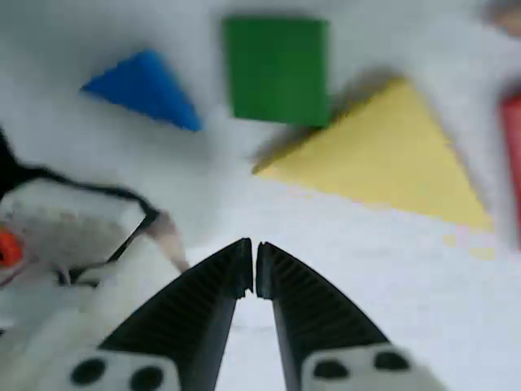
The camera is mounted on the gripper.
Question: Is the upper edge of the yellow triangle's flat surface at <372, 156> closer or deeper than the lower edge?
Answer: Closer

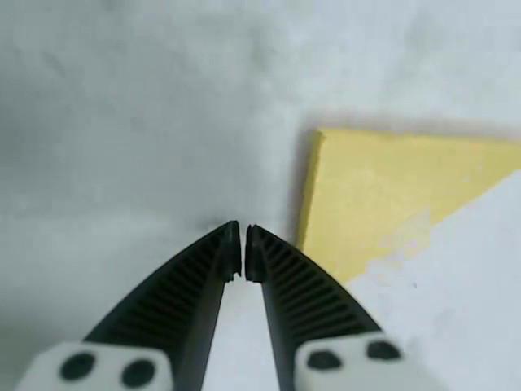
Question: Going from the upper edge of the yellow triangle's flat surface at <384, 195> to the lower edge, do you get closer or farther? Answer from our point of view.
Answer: Farther

